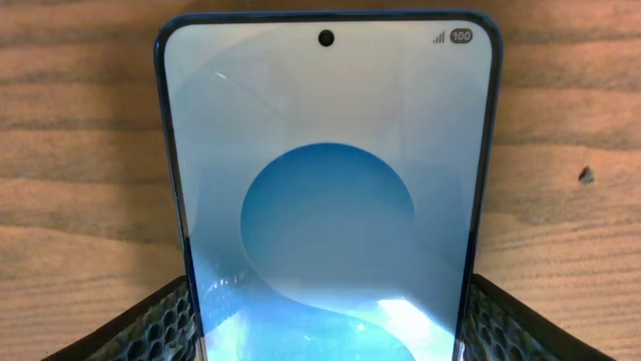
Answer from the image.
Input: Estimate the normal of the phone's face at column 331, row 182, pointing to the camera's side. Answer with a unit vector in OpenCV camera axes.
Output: (0.00, 0.29, -0.96)
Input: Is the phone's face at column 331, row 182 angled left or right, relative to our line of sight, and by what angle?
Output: Right by 2°
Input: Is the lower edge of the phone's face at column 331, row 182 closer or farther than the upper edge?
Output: Farther
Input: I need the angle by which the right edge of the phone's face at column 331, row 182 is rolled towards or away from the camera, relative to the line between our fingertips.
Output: Away by 1°
